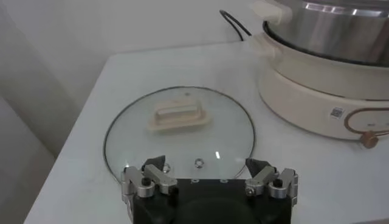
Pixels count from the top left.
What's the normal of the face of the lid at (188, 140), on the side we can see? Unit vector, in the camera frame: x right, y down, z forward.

x=-0.05, y=-0.78, z=-0.63

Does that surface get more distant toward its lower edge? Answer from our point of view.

no

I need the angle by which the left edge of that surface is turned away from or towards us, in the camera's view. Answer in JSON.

{"direction": "away", "degrees": 5}

